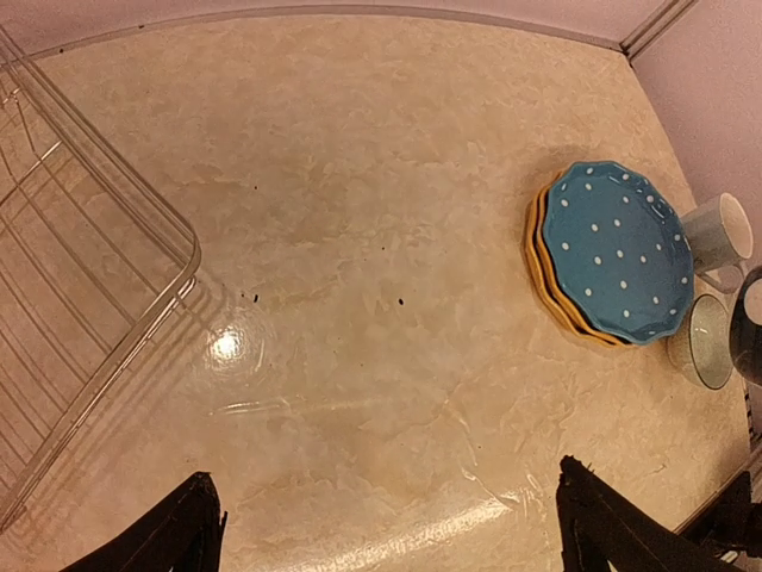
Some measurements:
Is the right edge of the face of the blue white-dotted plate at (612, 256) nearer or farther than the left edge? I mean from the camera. farther
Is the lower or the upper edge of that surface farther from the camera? the upper edge
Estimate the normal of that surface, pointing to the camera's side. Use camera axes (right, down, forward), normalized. [0.11, -0.28, -0.95]
